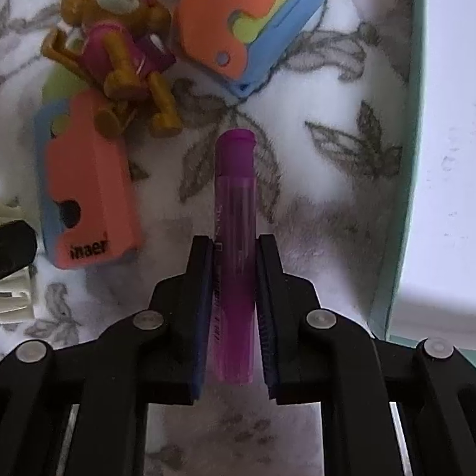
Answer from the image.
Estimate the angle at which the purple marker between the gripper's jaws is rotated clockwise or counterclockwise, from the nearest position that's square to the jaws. 1 degree clockwise
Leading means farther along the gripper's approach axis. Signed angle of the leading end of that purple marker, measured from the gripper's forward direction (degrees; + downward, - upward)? -62
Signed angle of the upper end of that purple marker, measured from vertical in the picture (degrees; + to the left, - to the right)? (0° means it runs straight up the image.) -1
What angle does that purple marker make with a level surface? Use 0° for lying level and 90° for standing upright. 2 degrees
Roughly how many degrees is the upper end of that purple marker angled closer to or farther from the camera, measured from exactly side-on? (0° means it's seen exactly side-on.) 4 degrees closer to the camera
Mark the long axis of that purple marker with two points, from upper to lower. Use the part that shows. <236, 128> and <234, 384>
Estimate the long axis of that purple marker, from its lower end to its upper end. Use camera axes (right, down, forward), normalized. x=0.01, y=-1.00, z=-0.01
